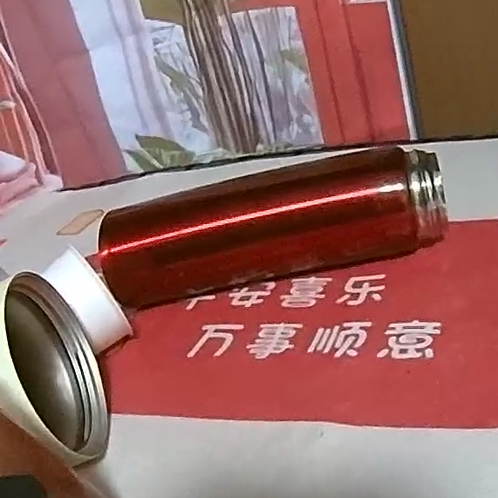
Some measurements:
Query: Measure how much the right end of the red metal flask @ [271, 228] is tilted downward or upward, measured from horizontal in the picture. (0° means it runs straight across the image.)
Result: up by 13 degrees
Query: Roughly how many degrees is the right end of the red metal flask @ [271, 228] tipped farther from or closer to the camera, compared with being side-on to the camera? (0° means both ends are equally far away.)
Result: closer by 13 degrees
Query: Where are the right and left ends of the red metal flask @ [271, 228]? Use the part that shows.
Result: [444, 193] and [100, 272]
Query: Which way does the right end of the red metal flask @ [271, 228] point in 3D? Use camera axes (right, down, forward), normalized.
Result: x=0.95, y=-0.21, z=-0.24
